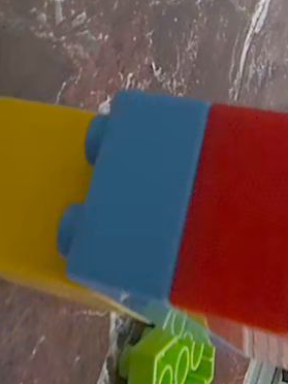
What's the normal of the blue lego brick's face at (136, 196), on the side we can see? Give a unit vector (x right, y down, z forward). (-0.32, -0.25, -0.92)
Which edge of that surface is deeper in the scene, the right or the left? left
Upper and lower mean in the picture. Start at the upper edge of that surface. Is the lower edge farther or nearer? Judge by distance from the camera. nearer
